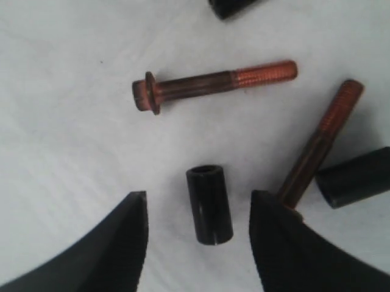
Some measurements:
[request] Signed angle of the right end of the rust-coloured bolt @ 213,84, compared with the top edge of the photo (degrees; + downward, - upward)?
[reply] -10
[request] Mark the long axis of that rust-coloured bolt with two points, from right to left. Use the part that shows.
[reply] 297,68 and 134,98
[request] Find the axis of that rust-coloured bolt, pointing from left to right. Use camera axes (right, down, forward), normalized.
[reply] [0.98, -0.17, -0.03]
